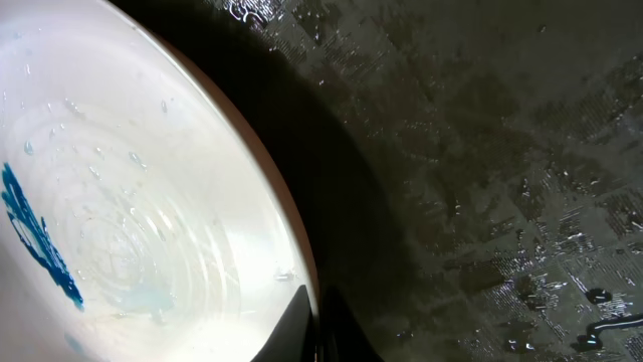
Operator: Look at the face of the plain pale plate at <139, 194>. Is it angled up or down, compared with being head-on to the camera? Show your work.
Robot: Normal (right, down, forward): [-0.31, 0.39, -0.87]
Result: Down.
